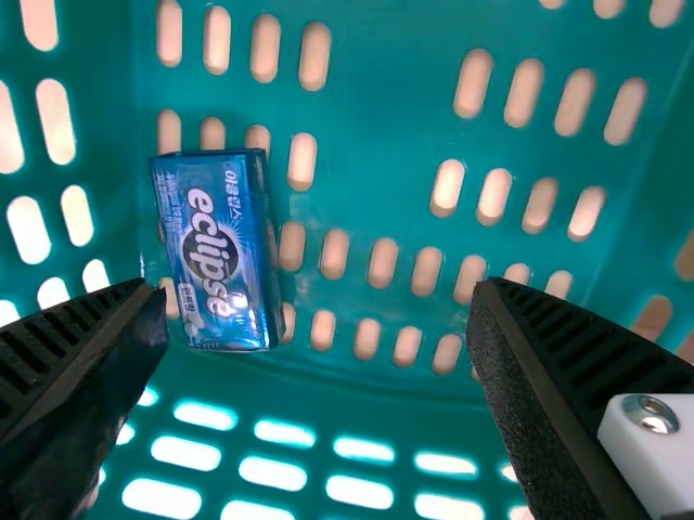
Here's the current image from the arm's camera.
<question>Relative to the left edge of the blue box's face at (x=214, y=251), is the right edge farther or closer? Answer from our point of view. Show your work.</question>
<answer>Normal (right, down, forward): x=-0.11, y=0.35, z=-0.93
Result: Closer</answer>
